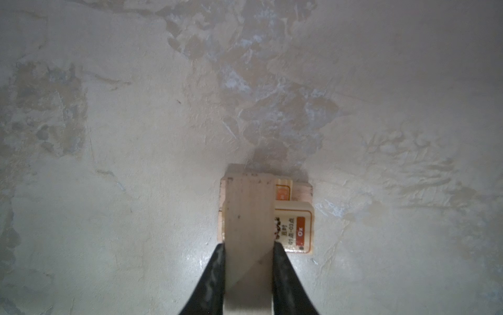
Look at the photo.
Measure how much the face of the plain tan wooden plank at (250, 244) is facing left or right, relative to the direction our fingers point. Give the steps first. Normal (right, down, forward): (0.00, -0.06, -1.00)
Fingers: (-0.03, -0.46, 0.89)
Result: 2° left.
